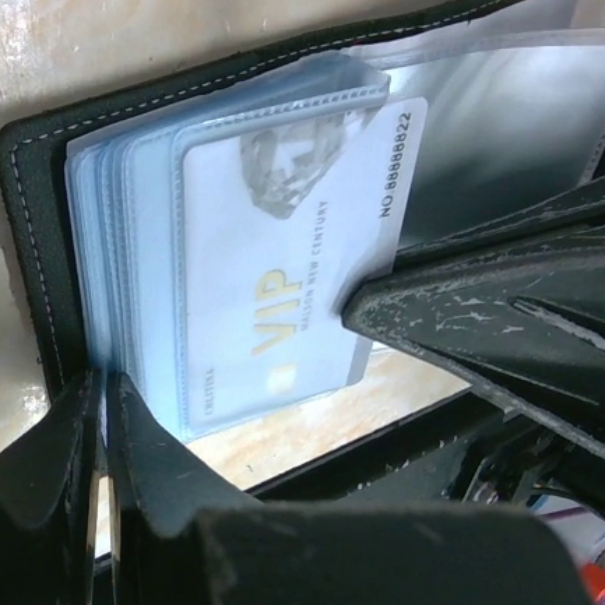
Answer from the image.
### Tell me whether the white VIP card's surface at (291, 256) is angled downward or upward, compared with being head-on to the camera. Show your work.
Normal (right, down, forward): (0.51, 0.58, -0.64)
Result: down

